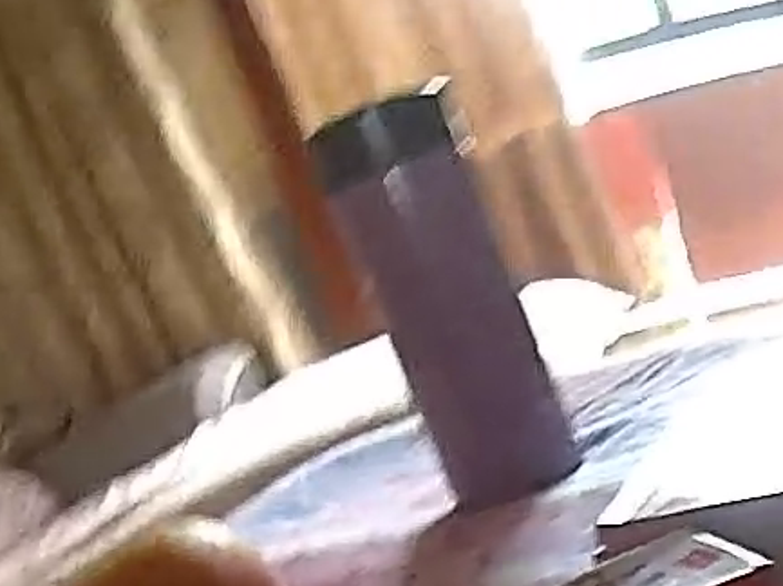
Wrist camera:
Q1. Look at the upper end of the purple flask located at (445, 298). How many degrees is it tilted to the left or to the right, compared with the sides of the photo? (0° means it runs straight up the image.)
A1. to the left by 22°

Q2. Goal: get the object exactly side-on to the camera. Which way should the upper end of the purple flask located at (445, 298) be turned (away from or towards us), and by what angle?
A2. 0°

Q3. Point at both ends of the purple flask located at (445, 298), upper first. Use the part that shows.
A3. (369, 105) and (524, 496)

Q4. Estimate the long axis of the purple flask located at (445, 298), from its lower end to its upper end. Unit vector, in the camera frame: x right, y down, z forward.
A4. (-0.38, -0.92, 0.03)

